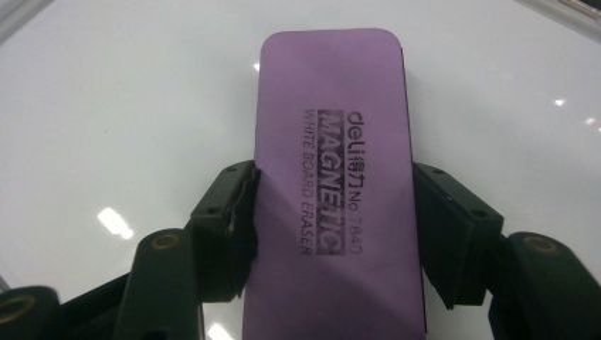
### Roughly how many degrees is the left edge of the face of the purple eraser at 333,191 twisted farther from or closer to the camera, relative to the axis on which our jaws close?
farther from the camera by 5 degrees

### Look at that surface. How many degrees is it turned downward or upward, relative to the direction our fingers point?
upward by 32 degrees

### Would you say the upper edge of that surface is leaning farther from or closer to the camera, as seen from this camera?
farther from the camera

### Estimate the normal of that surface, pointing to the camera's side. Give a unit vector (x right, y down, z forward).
x=-0.07, y=-0.24, z=-0.97

